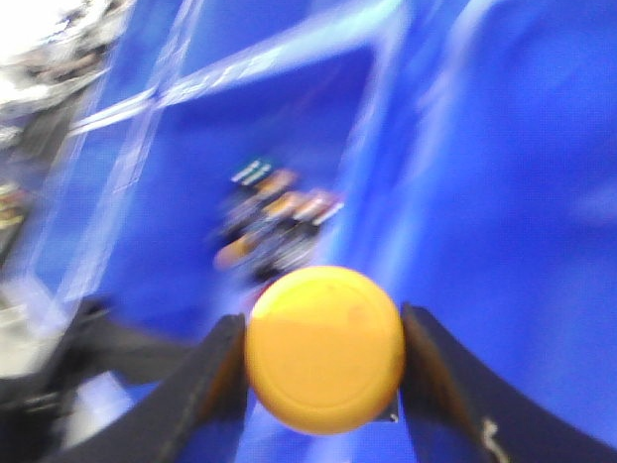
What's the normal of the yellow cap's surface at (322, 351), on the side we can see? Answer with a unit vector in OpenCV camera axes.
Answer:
(-0.06, -0.42, -0.91)
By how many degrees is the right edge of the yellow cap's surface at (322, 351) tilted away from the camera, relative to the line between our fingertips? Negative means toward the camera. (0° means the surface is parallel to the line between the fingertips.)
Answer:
-2
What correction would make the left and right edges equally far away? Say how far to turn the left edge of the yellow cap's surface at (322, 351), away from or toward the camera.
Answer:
Turn it toward the camera by 2 degrees
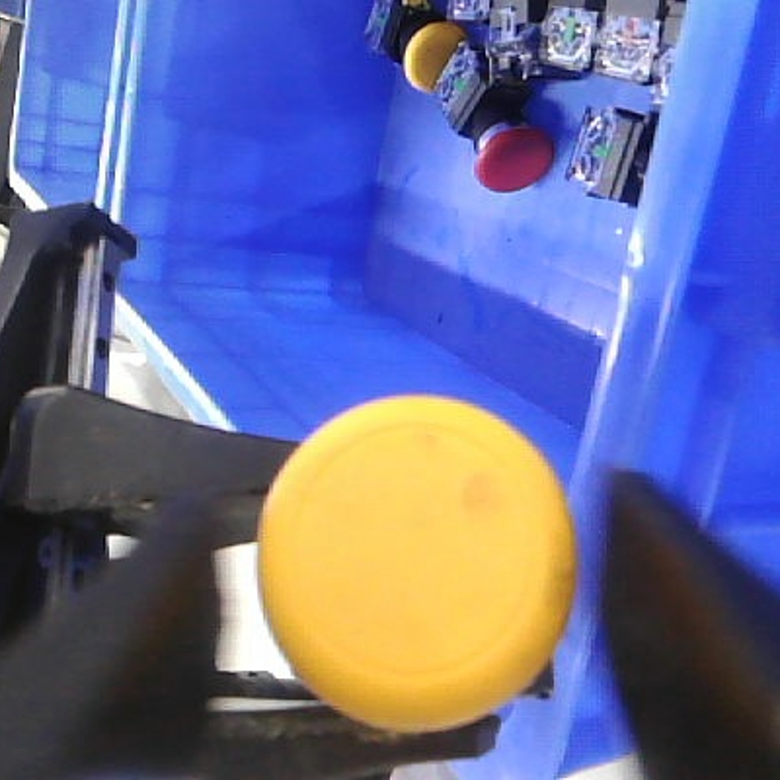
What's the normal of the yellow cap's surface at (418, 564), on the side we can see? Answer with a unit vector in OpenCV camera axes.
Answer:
(0.02, -0.27, -0.96)
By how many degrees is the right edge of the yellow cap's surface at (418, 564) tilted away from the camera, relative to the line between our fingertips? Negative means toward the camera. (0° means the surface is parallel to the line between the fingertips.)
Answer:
2
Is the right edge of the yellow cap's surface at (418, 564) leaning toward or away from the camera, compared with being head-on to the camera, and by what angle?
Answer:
Away by 3 degrees
